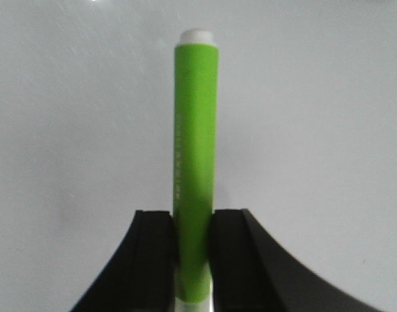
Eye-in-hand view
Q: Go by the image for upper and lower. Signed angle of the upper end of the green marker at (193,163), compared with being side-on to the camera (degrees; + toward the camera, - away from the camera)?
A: 15
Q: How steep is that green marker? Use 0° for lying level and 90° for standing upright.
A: 9°
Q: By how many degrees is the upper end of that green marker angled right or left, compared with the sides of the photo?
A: Right by 1°
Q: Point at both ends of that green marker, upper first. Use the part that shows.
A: (195,29) and (191,303)
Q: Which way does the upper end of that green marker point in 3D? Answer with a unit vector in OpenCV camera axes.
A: x=0.02, y=-0.98, z=-0.20
